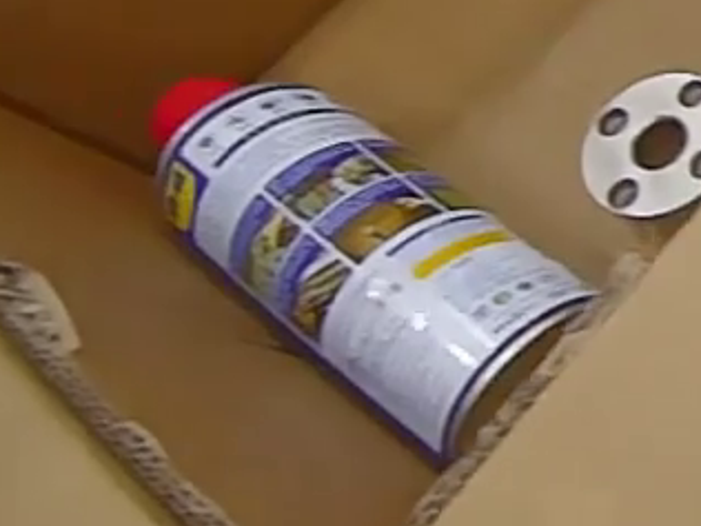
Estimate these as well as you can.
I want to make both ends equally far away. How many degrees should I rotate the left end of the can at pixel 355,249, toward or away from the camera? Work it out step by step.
Ends: left 179,84; right 520,395
Axis, right to left (right, down, forward): [-0.50, -0.56, 0.66]
Result: turn it toward the camera by 43 degrees
